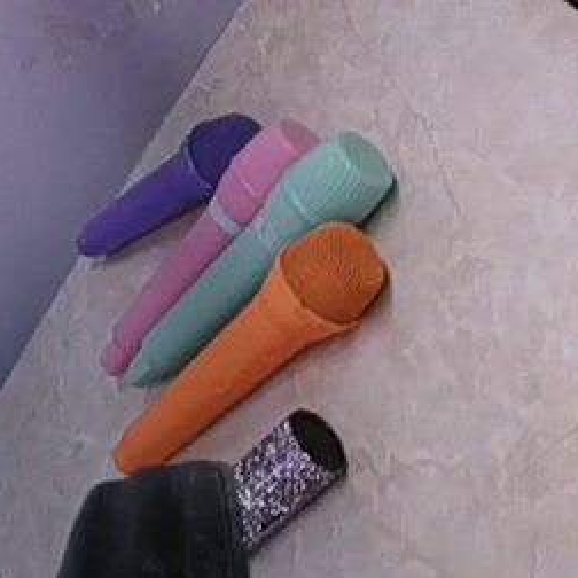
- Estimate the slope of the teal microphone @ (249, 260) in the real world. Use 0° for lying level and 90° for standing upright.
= 6°
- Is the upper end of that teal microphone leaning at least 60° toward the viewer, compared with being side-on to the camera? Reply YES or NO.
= NO
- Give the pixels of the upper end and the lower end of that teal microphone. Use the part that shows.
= (366, 139) and (134, 384)
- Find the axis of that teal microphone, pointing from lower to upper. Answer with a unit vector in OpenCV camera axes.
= x=0.56, y=-0.53, z=-0.64
